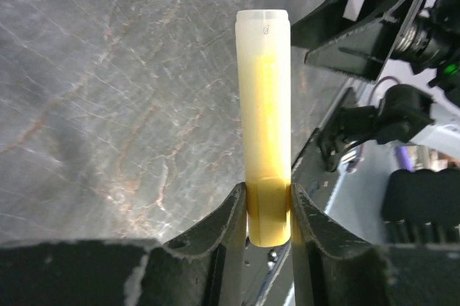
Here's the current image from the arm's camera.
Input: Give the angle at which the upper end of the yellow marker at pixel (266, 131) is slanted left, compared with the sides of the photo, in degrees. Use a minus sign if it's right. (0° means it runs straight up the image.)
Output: 2
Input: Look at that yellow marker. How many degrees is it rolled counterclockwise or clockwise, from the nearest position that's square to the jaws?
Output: counterclockwise by 1 degree
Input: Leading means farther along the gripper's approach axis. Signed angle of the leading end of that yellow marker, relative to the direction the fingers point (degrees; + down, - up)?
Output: -59
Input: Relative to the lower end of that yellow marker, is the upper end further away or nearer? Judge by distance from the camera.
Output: nearer
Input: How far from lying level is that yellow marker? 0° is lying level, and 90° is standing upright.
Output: 12 degrees
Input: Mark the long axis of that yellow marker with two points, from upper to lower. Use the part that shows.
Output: (263, 10) and (270, 246)
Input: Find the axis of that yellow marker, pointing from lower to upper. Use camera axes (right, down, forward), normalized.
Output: x=-0.07, y=-0.94, z=-0.32
